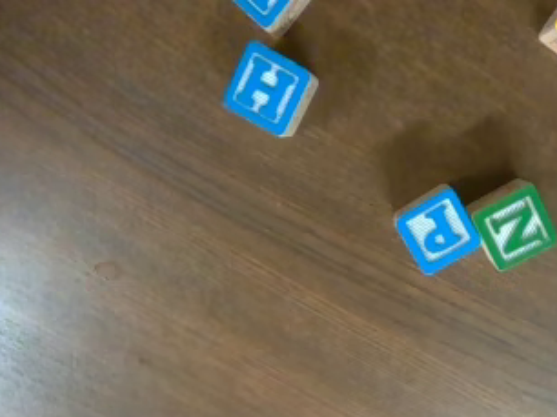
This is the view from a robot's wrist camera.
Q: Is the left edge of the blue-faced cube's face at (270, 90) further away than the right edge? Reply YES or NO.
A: YES
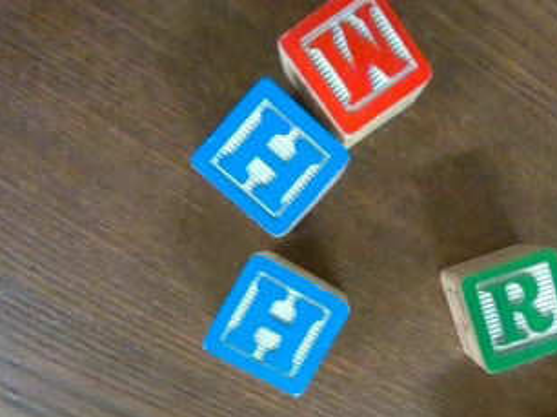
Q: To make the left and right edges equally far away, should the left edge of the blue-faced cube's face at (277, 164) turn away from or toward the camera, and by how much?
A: turn it toward the camera by 4°
